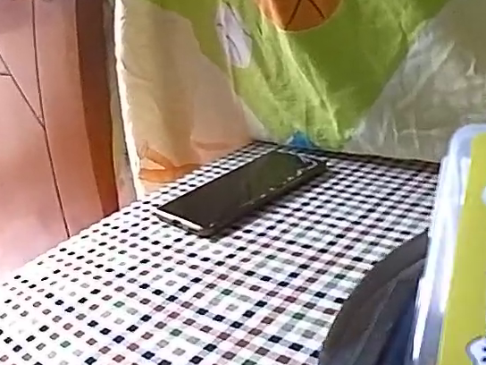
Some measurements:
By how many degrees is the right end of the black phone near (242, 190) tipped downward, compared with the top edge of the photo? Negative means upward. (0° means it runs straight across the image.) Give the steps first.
Ends: right (321, 151); left (165, 230)
Result: -27
